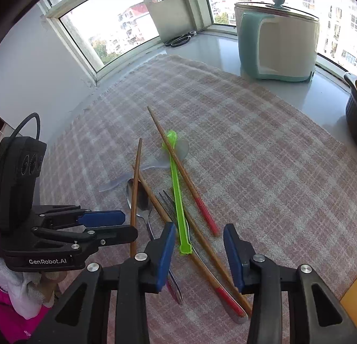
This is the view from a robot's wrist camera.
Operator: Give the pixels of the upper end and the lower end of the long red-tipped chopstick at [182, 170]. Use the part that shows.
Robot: [147, 106] and [218, 235]
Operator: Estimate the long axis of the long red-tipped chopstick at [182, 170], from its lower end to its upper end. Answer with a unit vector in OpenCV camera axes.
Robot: [-0.41, -0.77, 0.50]
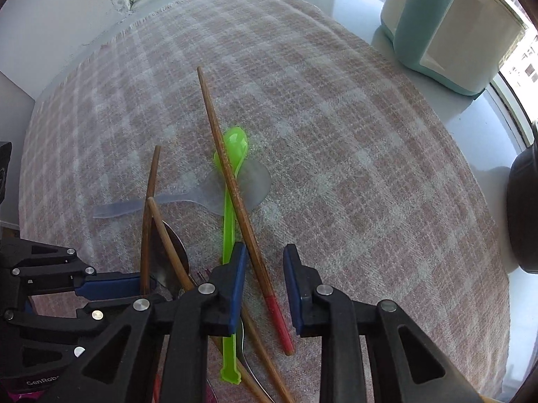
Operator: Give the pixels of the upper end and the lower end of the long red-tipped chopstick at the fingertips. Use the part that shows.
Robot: [198, 66] and [291, 354]
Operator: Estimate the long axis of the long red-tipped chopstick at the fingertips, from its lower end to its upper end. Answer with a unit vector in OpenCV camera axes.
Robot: [-0.33, -0.92, 0.21]
